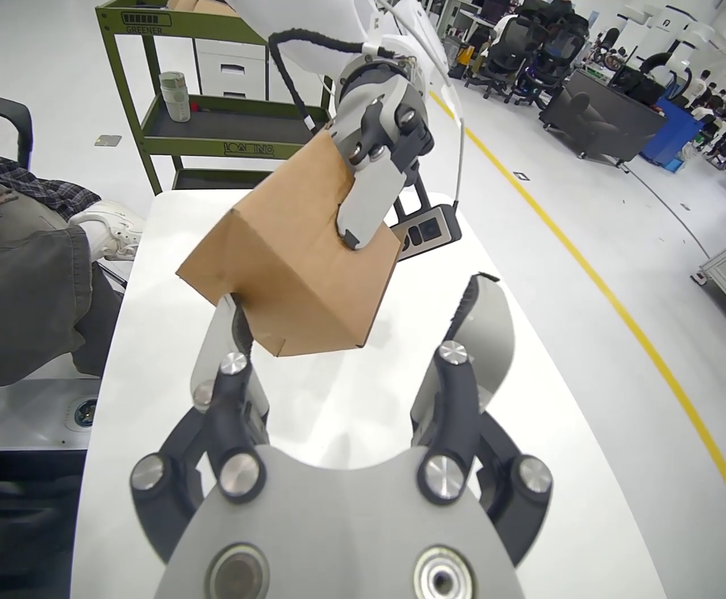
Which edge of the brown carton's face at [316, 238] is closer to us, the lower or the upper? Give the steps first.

Normal (right, down, forward): x=0.73, y=-0.16, z=-0.67
Result: The lower edge.

